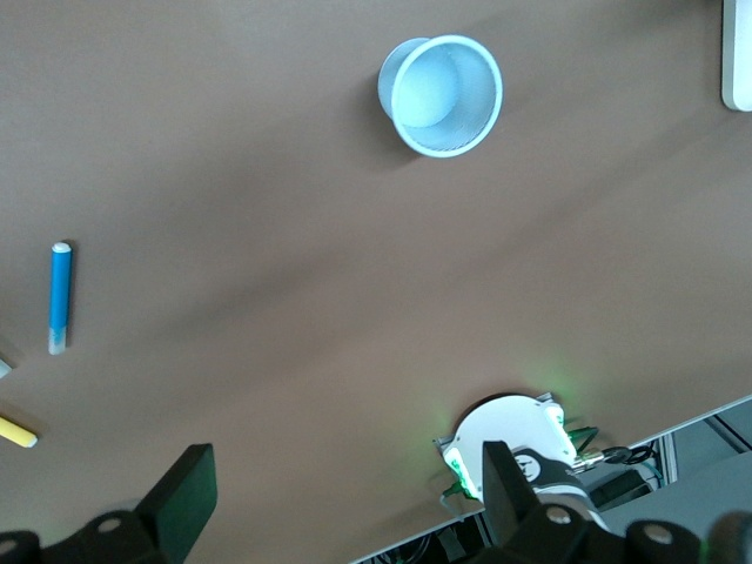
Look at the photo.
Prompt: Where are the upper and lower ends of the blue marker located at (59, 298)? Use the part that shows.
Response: (61, 242) and (57, 354)

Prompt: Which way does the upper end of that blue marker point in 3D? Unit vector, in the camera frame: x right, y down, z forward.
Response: [0.34, -0.83, -0.43]

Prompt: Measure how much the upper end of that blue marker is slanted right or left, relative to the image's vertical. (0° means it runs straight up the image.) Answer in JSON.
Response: {"direction": "right", "degrees": 2}

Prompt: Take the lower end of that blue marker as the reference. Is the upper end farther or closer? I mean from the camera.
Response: closer

